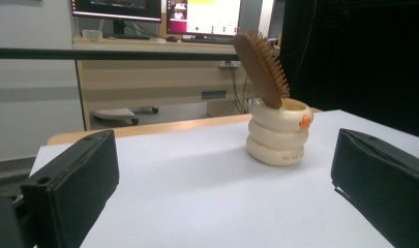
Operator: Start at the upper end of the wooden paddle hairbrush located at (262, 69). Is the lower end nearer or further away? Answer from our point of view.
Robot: further away
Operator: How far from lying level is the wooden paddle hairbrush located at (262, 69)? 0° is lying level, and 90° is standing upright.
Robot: 57 degrees
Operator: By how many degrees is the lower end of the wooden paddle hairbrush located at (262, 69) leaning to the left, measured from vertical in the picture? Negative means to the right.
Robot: -25
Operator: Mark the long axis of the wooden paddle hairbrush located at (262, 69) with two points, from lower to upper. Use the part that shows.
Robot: (280, 107) and (244, 30)
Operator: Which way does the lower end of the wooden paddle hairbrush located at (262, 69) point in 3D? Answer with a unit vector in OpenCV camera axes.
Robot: [0.48, 0.81, 0.34]
